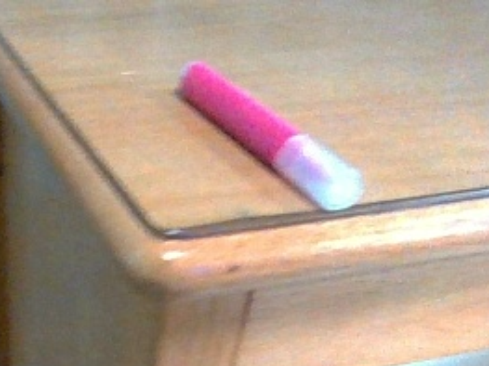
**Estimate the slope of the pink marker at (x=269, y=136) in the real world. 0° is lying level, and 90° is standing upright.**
1 degree

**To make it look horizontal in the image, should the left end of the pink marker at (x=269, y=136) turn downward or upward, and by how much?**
turn it 36 degrees down

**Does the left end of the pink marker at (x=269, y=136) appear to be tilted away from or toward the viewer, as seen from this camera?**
away

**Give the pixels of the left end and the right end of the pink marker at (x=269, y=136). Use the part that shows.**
(x=181, y=73) and (x=357, y=200)

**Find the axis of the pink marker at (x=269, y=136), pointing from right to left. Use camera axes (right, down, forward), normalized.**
x=-0.50, y=-0.42, z=0.75

